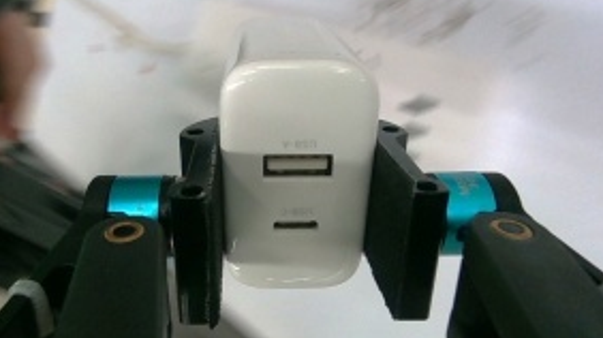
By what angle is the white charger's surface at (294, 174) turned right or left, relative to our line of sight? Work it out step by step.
Normal (right, down, forward): (0.09, 0.36, -0.93)
Result: right by 5°

